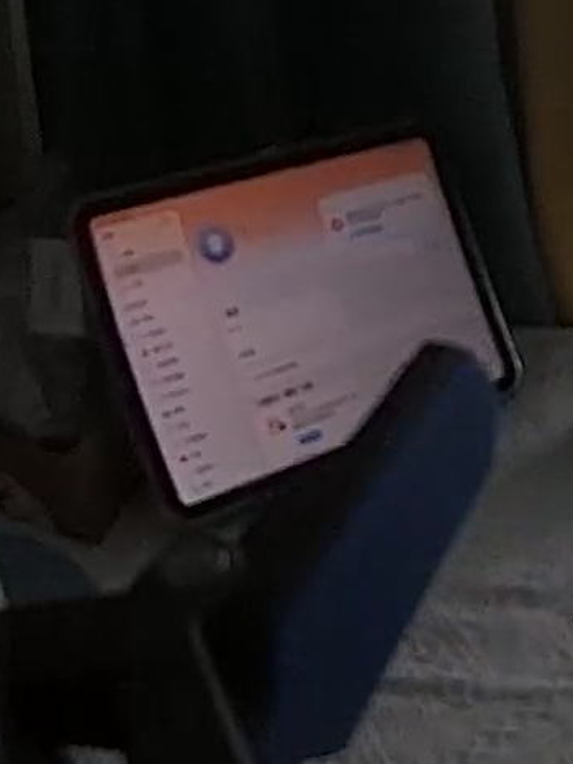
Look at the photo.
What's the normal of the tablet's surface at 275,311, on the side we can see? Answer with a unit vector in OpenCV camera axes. [0.29, -0.03, -0.96]
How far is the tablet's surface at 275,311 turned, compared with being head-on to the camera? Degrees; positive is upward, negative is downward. 5
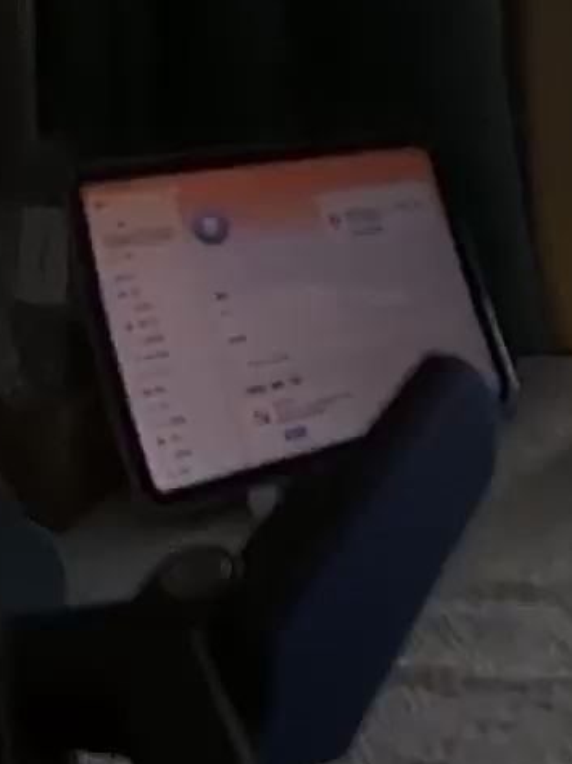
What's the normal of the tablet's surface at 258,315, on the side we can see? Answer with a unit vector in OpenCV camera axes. [0.32, -0.14, -0.94]
